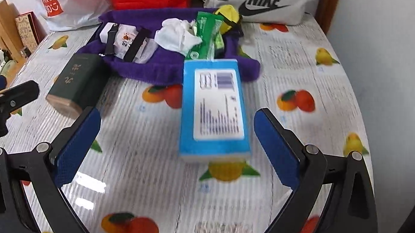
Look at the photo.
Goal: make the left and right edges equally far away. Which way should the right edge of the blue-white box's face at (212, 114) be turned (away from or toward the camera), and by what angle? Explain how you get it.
Normal (right, down, forward): x=0.04, y=-0.43, z=-0.90
Result: turn it toward the camera by 4°
